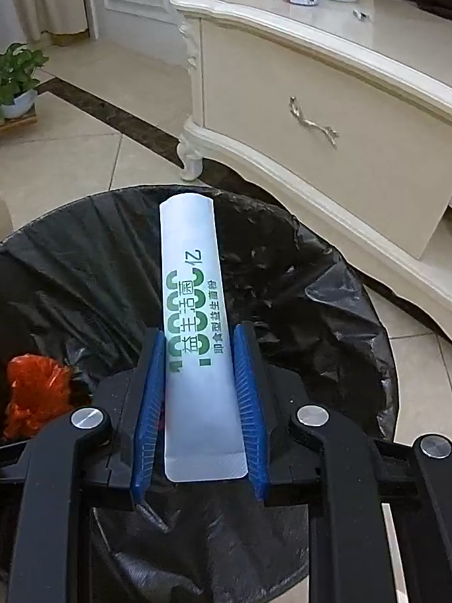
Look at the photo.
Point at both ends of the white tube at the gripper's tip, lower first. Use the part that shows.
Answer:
[210, 480] and [182, 193]
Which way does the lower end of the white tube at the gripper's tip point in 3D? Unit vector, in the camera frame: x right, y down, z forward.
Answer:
(0.13, 0.90, -0.42)
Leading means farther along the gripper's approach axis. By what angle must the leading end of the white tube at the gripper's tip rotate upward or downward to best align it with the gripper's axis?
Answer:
turn it 41° down
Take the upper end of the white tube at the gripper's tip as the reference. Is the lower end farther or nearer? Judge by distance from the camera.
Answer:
nearer
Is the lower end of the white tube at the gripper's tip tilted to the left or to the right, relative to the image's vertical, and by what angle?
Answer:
6° right
